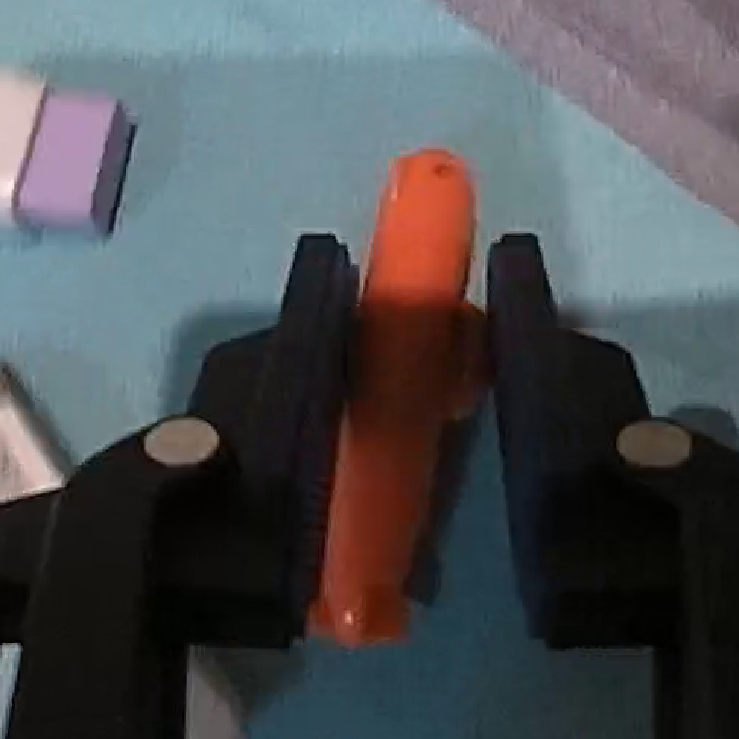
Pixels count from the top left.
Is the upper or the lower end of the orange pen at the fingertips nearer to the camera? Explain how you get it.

Ends: upper 441,149; lower 362,648
Axis, lower to upper (right, down, forward): [0.17, -0.95, 0.25]
Result: Lower

